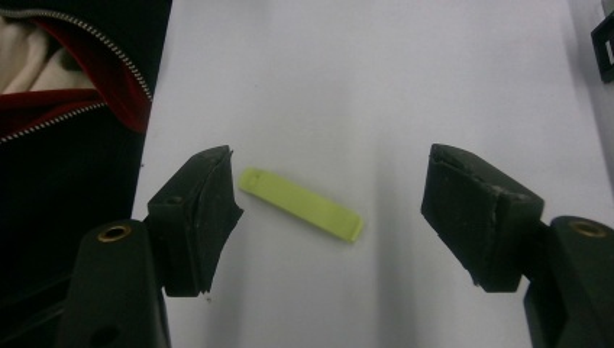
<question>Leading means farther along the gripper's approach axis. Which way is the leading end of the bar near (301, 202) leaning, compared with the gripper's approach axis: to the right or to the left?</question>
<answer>to the left</answer>
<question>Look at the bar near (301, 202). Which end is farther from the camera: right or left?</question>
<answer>the left end</answer>
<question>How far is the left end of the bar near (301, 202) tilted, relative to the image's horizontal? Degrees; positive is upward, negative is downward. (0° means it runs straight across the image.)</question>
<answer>27</answer>
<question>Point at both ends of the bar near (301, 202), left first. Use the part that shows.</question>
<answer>(242, 172) and (360, 232)</answer>
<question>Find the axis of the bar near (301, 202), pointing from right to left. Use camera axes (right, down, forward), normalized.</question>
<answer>(-0.87, -0.42, 0.25)</answer>
